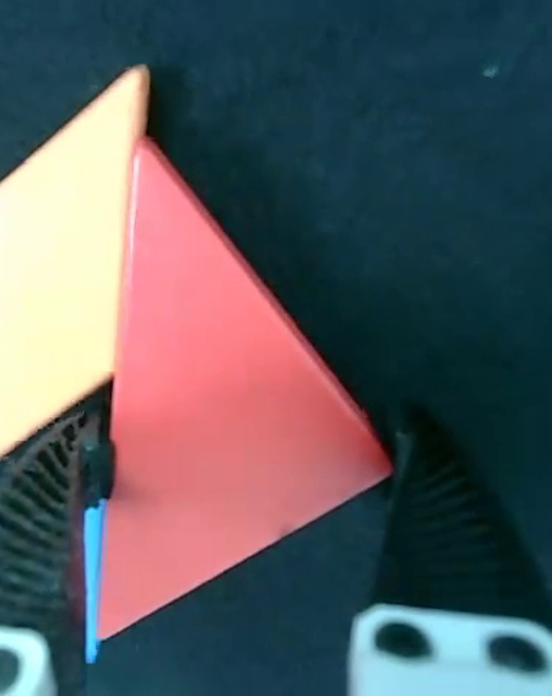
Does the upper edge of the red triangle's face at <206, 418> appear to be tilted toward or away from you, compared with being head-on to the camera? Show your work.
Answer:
Normal (right, down, forward): x=0.03, y=0.41, z=-0.91
Result: Toward.
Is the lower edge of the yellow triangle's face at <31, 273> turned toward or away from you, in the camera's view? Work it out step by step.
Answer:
Normal (right, down, forward): x=-0.11, y=0.37, z=-0.92
Result: Away.
